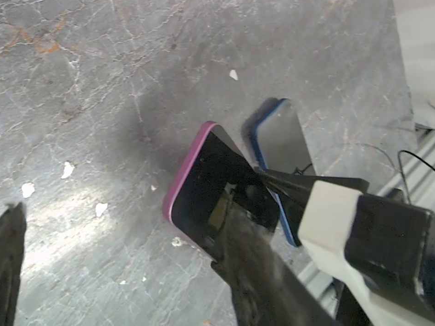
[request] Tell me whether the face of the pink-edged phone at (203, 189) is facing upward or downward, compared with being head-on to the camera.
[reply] down
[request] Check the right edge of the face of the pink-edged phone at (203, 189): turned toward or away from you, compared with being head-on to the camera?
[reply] away
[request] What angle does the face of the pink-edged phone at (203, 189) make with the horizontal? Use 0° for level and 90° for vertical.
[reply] 9°
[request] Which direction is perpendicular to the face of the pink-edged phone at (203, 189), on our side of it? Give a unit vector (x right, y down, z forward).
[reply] (0.80, 0.23, -0.56)
